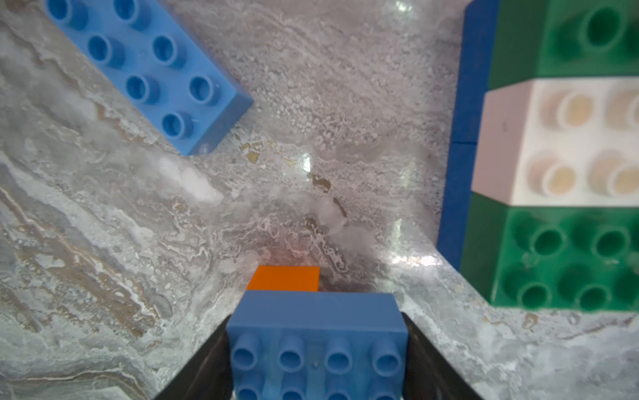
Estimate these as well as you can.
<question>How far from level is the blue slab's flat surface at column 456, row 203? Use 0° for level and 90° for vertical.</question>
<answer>89 deg</answer>
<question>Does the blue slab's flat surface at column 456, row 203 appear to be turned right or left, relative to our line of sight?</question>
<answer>left</answer>
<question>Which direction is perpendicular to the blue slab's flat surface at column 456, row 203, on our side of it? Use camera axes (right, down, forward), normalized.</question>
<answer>x=-1.00, y=-0.01, z=0.05</answer>
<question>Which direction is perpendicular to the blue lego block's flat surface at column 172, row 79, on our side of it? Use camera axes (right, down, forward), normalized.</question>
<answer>x=-0.04, y=0.26, z=-0.97</answer>
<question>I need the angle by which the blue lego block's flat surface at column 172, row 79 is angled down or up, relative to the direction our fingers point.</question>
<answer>13 deg up</answer>
